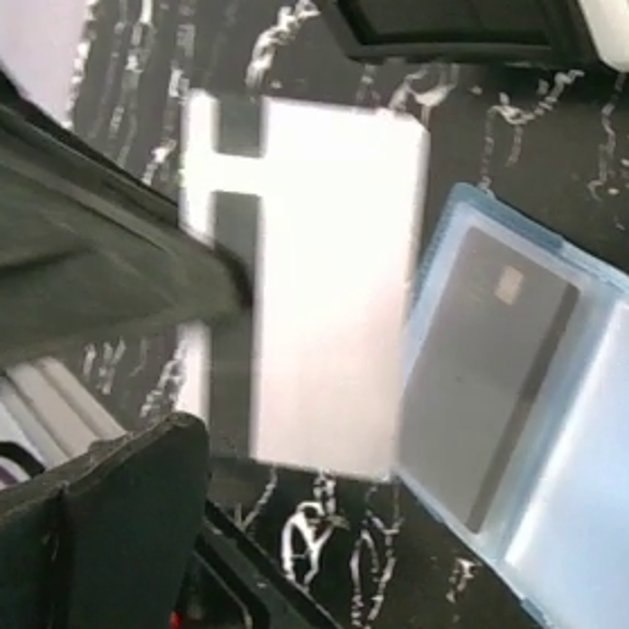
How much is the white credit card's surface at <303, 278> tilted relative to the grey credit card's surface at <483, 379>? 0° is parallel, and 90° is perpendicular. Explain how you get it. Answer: Normal (right, down, forward): (-0.34, 0.20, -0.92)
Other normal: (-0.82, -0.09, -0.57)
Result: 38 degrees
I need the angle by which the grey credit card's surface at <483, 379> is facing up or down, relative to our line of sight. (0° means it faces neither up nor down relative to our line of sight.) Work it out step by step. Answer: Normal (right, down, forward): (-0.82, -0.09, -0.57)
Result: 3 degrees up
